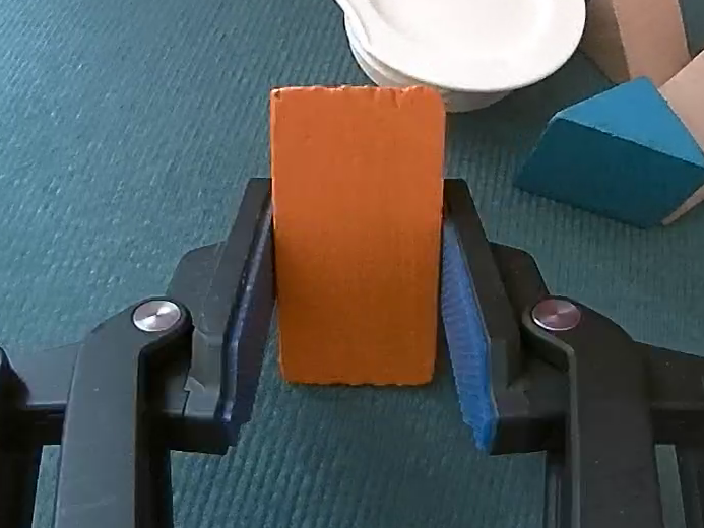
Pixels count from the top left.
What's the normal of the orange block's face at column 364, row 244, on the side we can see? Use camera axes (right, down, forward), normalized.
(0.01, 0.41, -0.91)
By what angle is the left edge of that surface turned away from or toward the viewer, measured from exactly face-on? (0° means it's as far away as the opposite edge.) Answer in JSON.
{"direction": "toward", "degrees": 2}
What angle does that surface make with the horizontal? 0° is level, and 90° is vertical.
43°
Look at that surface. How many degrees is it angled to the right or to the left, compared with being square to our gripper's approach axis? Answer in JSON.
{"direction": "right", "degrees": 1}
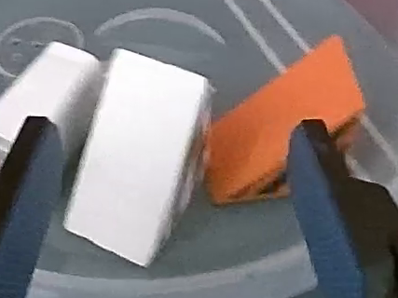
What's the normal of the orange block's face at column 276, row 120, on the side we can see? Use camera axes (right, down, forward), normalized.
(-0.69, -0.31, -0.66)
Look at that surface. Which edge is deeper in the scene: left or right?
Left
